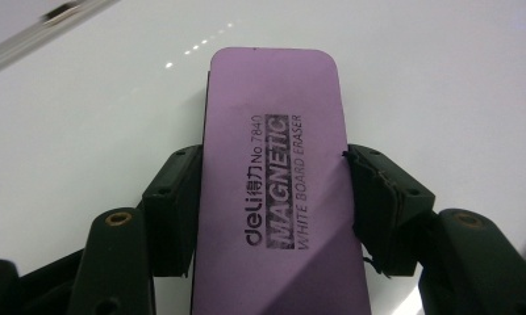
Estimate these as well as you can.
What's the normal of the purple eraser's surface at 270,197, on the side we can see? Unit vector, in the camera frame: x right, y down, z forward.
[0.10, -0.38, -0.92]
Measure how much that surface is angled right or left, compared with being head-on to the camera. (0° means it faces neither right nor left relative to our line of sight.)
right by 7°
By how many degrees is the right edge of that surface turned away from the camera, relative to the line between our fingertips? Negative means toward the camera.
3
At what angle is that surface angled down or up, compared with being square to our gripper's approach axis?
up by 40°
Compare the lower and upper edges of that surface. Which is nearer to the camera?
the lower edge
